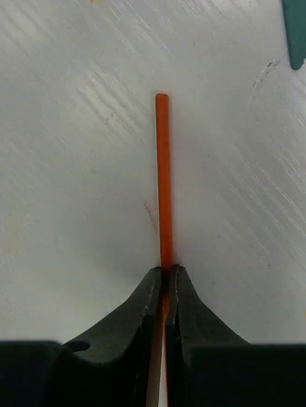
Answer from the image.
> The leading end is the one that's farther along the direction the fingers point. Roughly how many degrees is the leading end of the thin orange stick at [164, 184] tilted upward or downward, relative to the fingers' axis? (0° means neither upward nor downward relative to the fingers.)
up by 67 deg
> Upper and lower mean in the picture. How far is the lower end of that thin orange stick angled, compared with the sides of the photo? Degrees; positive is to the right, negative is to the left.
2
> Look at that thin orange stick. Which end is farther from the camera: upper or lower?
lower
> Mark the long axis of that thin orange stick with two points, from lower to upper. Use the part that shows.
[167, 271] and [162, 93]
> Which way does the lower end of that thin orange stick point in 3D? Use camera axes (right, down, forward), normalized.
x=0.04, y=0.92, z=0.39
